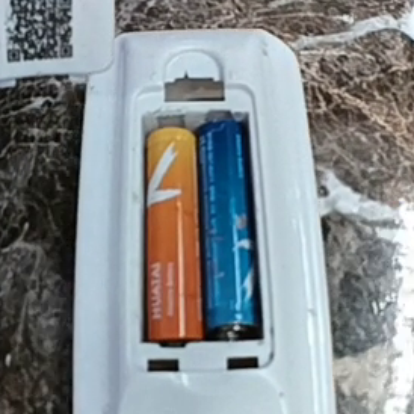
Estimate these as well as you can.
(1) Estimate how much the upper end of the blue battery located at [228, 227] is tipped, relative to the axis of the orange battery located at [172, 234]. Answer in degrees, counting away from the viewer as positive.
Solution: 1
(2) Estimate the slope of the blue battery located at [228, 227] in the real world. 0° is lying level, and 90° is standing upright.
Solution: 1 deg
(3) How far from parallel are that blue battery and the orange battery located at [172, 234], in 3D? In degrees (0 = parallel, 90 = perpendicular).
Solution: 1 deg
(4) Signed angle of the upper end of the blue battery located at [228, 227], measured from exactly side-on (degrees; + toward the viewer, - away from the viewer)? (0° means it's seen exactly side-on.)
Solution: -22
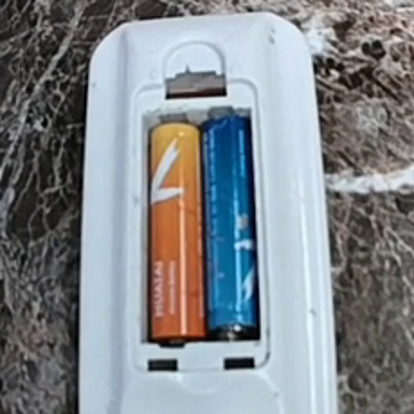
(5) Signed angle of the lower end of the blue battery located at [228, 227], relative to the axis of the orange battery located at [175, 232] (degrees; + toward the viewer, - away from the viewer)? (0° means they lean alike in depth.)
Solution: 0
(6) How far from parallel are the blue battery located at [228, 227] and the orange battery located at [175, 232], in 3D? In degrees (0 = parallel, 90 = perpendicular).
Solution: 1 deg
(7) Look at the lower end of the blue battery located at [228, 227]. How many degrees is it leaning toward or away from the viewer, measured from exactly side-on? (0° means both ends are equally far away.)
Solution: 17 deg toward
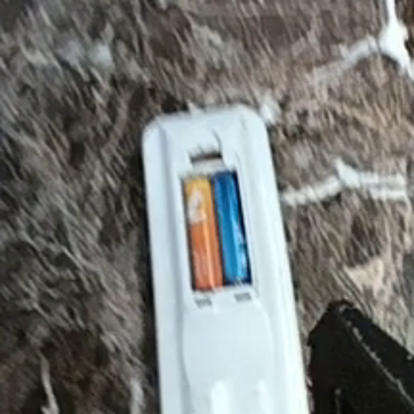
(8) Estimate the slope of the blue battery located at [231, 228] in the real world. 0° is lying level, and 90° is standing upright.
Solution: 1 deg
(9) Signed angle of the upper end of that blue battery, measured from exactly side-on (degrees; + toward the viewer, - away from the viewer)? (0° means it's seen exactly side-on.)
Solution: -16
